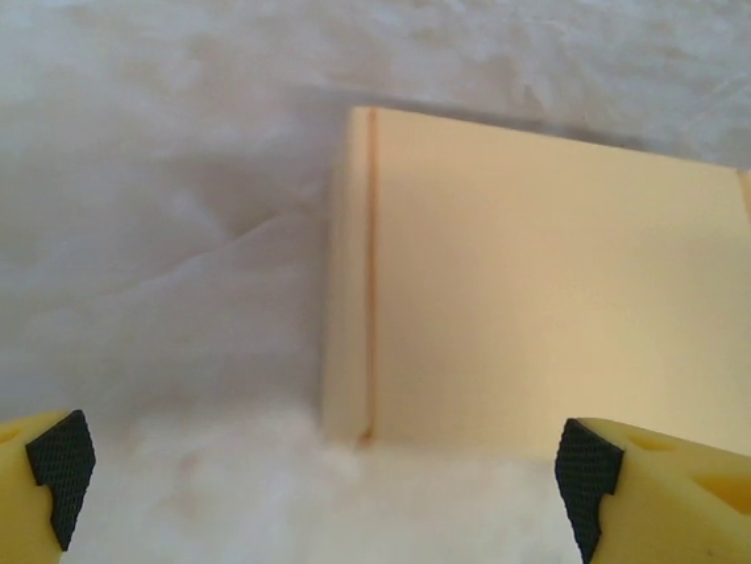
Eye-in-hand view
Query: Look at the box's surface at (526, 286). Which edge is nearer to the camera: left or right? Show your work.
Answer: Normal (right, down, forward): (0.29, -0.27, -0.92)
Result: left
